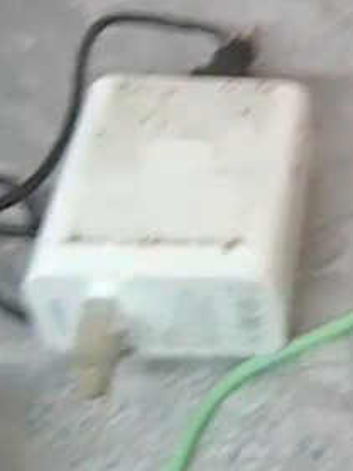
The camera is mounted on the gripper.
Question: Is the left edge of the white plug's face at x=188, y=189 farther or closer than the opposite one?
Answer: farther

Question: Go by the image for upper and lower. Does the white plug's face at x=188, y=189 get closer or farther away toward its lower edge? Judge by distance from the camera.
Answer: closer

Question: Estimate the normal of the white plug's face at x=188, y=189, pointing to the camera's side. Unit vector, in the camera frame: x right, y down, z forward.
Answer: (-0.15, -0.58, -0.80)

